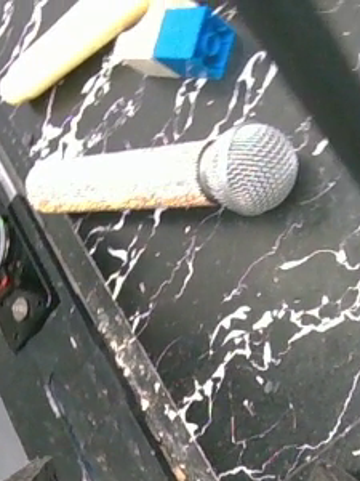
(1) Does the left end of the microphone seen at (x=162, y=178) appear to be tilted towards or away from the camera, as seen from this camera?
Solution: Away from the camera.
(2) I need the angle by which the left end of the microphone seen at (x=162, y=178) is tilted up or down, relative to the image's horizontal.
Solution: 6° down.
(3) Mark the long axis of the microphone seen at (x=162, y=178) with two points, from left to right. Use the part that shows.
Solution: (x=26, y=192) and (x=298, y=164)
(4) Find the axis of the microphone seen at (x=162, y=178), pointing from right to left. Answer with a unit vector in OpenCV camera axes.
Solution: x=-0.69, y=0.00, z=0.73
